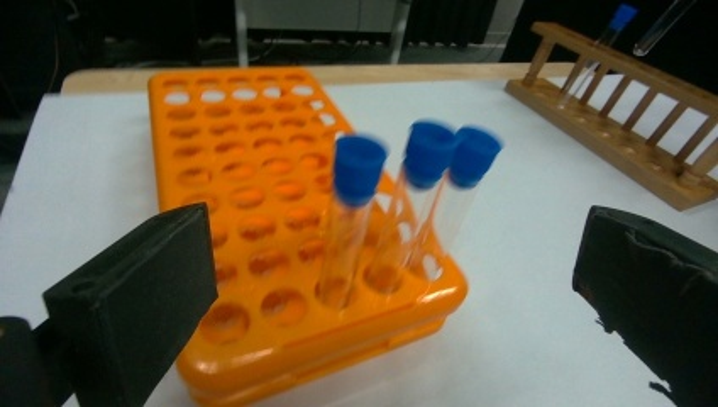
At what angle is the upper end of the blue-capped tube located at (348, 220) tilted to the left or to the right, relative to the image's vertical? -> right by 11°
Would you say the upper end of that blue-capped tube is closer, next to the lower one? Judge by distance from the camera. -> yep
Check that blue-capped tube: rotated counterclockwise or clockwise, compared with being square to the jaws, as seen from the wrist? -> CW
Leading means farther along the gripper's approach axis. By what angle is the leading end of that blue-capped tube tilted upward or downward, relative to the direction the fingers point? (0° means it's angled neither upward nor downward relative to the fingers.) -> down by 65°
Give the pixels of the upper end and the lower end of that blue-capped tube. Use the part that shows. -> (365, 136) and (331, 307)
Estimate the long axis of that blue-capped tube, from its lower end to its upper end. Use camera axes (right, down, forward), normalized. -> [0.16, -0.73, -0.67]
